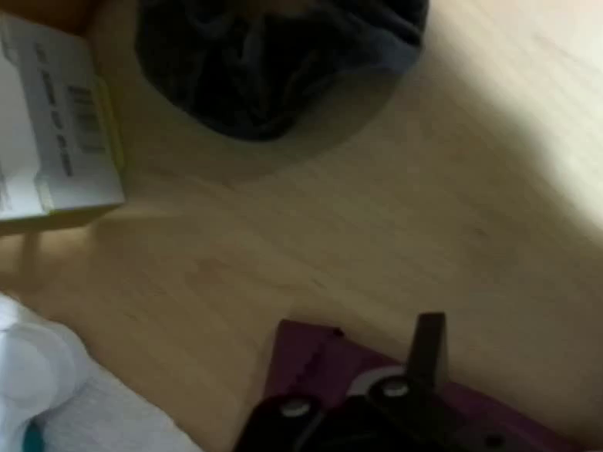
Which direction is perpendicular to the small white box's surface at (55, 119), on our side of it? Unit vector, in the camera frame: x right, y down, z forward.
(0.93, -0.12, -0.34)
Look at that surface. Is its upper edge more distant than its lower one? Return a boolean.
True
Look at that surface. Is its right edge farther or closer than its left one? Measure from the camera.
Farther.
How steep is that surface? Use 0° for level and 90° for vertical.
89°.
